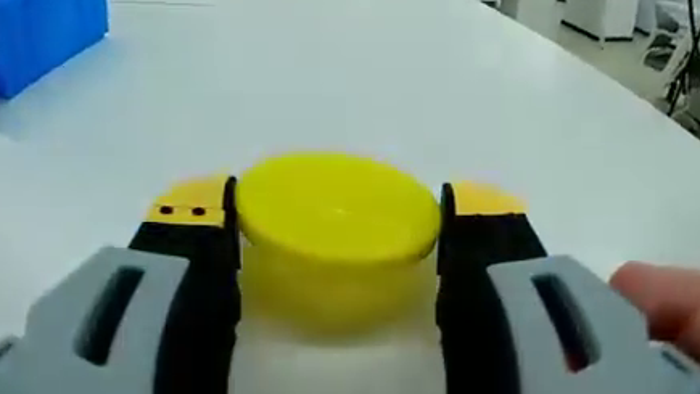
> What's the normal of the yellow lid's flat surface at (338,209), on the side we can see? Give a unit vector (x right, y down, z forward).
[0.09, -0.74, -0.67]
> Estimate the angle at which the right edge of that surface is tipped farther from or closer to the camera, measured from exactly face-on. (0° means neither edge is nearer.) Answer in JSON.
{"direction": "farther", "degrees": 6}
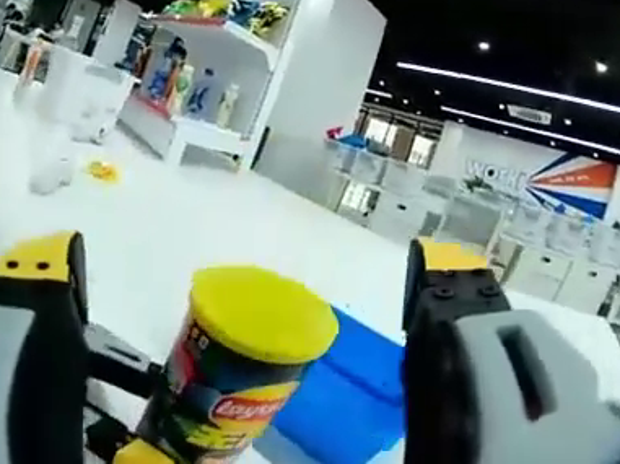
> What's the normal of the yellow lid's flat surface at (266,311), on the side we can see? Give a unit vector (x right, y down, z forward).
[0.37, -0.87, -0.33]
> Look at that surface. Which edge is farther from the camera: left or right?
right
